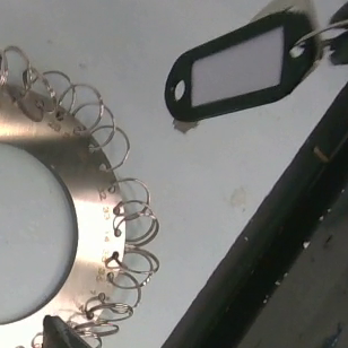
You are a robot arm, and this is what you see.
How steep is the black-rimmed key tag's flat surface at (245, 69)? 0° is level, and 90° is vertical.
87 degrees
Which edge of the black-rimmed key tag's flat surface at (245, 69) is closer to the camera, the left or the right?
right
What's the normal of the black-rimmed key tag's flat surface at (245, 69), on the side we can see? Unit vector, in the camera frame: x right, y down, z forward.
(-0.72, 0.09, -0.69)
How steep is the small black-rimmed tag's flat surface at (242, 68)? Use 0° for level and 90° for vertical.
87 degrees
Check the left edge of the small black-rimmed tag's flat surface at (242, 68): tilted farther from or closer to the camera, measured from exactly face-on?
farther
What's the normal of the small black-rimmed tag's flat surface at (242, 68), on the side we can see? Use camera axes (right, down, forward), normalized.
(-0.72, 0.09, -0.69)
